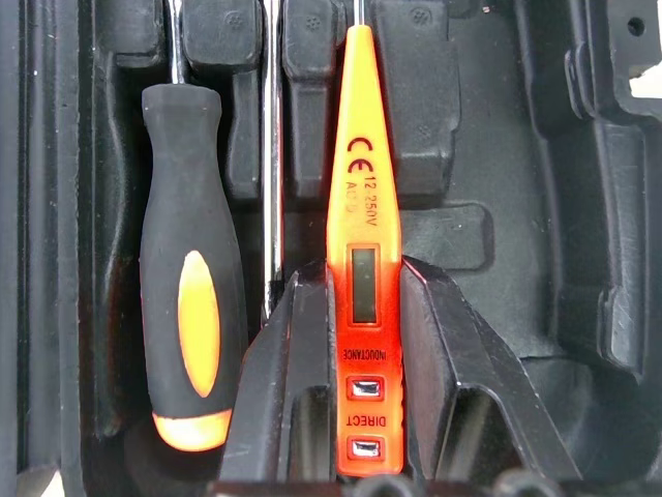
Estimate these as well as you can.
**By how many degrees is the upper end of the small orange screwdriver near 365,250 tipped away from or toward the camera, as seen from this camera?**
Away by 3°

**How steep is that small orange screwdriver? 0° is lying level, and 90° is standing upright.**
0°

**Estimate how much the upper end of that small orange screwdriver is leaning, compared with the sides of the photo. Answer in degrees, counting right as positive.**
-2

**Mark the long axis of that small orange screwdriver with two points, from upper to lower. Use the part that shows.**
358,24 and 372,477

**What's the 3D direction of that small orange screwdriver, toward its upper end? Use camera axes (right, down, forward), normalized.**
[-0.03, -1.00, 0.04]

